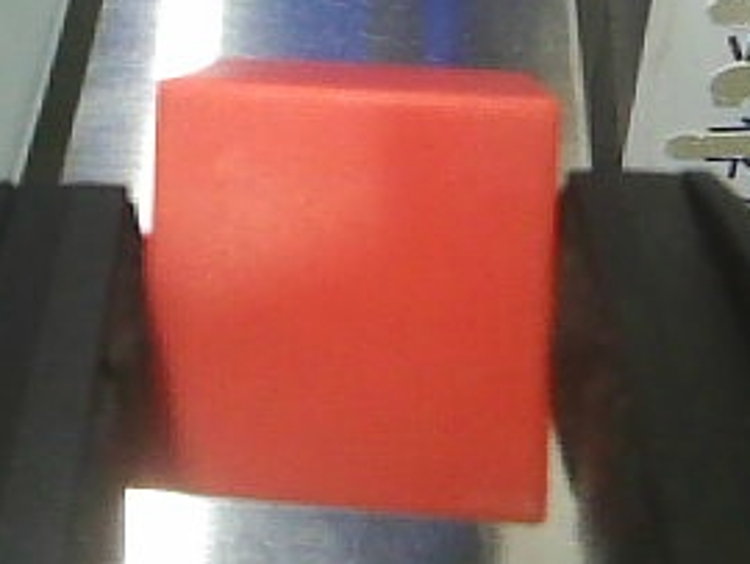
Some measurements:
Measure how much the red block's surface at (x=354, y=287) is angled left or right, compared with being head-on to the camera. 4 degrees left
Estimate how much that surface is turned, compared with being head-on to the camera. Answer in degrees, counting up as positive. -18
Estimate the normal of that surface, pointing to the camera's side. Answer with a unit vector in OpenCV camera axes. [-0.05, 0.30, -0.95]
